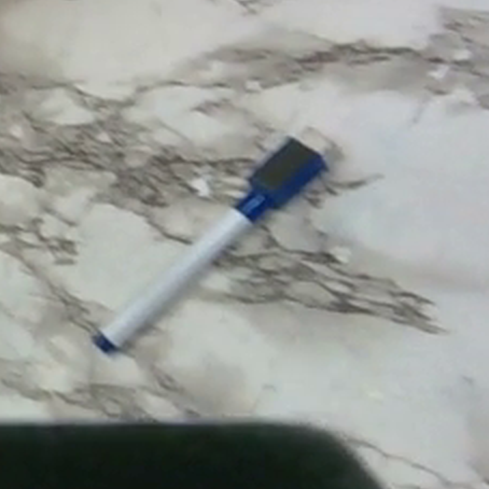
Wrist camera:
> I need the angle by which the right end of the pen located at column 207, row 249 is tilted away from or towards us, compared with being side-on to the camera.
Away by 3°.
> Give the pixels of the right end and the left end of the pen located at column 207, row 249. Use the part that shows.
column 319, row 140 and column 102, row 351
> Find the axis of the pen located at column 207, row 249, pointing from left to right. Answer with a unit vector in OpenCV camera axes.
x=0.68, y=-0.73, z=0.09
